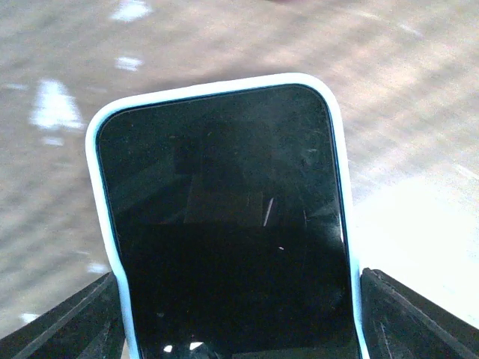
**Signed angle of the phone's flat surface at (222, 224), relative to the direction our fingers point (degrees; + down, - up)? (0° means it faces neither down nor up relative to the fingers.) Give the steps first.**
Normal (right, down, forward): x=-0.01, y=0.05, z=-1.00
Fingers: x=0.01, y=-0.41, z=0.91
Result: -22

